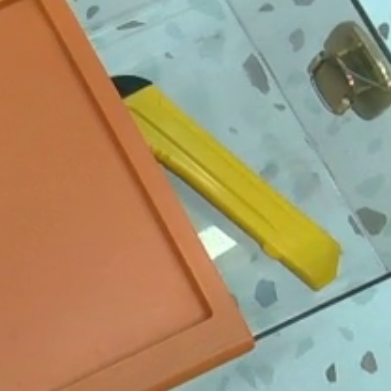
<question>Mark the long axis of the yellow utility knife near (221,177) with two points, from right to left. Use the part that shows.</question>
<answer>(335,277) and (110,81)</answer>
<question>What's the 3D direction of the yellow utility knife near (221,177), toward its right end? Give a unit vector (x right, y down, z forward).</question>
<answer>(0.74, 0.67, 0.02)</answer>
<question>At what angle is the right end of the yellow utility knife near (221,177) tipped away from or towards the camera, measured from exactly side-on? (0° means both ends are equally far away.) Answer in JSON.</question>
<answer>{"direction": "away", "degrees": 2}</answer>
